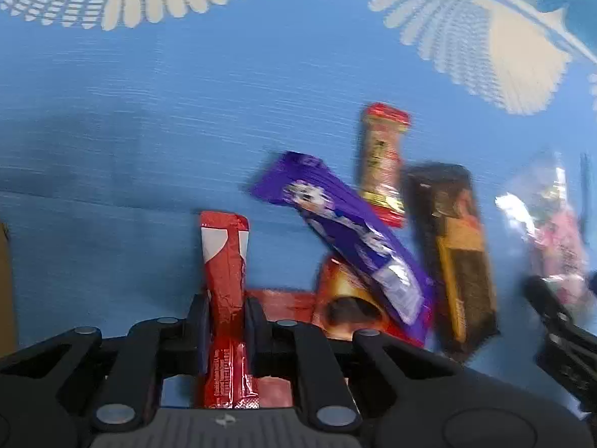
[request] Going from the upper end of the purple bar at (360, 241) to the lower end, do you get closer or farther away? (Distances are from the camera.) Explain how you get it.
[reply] Ends: lower (436, 332); upper (279, 152)
Axis, upper to lower (right, down, forward): [0.68, 0.73, 0.07]
Result: Farther away
